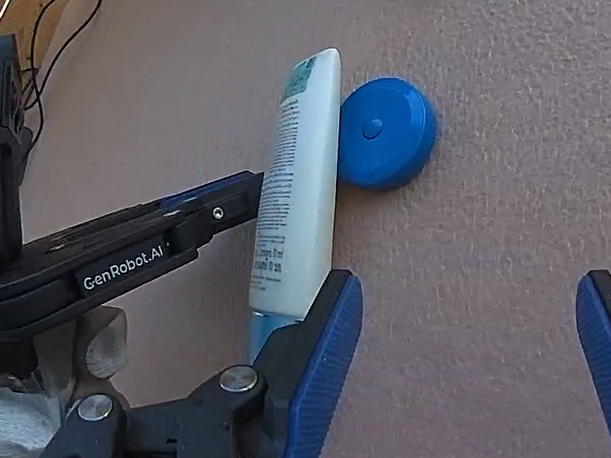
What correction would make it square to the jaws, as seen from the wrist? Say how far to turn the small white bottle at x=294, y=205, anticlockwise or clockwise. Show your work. Ends: upper x=328, y=47; lower x=272, y=364
Axis, lower to upper (right, down, forward): [0.17, -0.98, 0.14]
Fingers: [0.29, -0.40, 0.87]
Result: Turn it anticlockwise by 7°.
